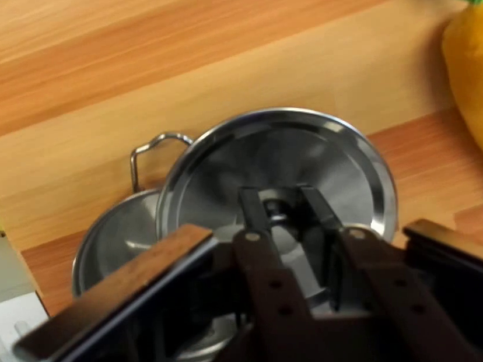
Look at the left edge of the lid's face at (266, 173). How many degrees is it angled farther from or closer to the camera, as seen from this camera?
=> closer to the camera by 8°
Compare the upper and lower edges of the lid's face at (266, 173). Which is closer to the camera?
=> the upper edge
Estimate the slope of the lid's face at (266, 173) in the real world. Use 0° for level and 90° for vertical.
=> 4°
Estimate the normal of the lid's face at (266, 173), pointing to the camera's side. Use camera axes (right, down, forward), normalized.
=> [0.08, 0.29, -0.95]
